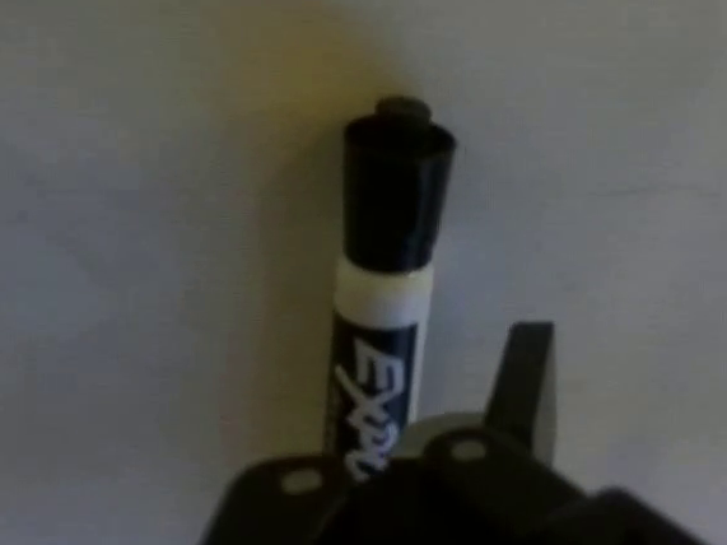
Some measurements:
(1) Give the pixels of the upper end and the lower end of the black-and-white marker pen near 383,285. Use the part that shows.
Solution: 406,97 and 359,480
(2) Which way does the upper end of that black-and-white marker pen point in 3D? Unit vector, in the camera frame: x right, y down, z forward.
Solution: (0.08, -0.82, -0.56)
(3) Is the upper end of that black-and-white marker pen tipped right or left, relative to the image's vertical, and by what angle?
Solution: Right by 7°.
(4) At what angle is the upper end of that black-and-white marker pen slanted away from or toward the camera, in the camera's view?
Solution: Toward by 36°.
